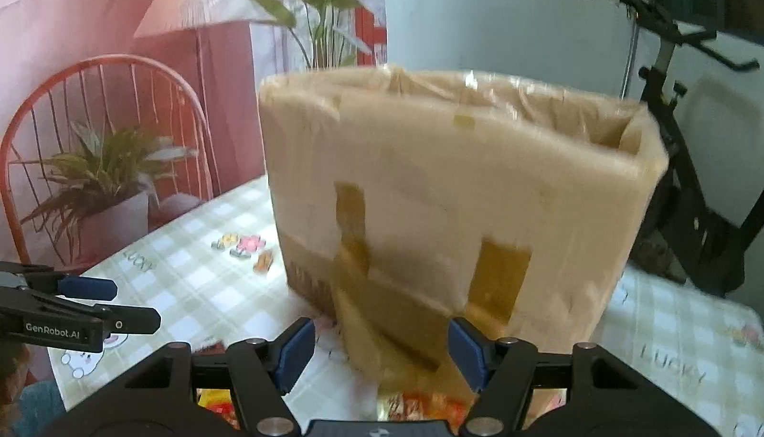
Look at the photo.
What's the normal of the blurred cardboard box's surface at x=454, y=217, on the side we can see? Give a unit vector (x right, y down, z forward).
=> (-0.64, 0.41, -0.65)
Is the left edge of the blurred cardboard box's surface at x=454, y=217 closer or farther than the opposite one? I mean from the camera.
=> Farther
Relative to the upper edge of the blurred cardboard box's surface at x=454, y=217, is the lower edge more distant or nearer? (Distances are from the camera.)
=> More distant
